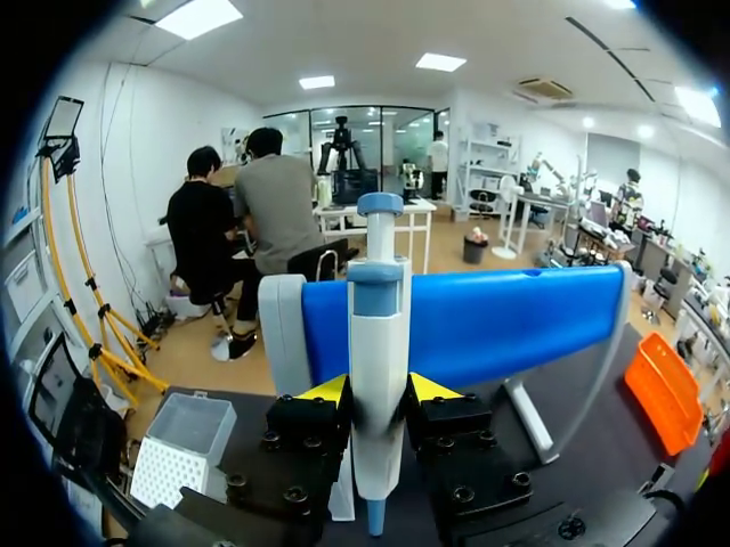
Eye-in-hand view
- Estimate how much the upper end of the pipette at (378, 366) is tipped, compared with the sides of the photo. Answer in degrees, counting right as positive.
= 1
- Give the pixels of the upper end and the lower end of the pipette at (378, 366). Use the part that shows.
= (381, 193) and (373, 535)
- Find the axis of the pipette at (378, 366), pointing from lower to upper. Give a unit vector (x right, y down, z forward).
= [0.01, -1.00, -0.03]
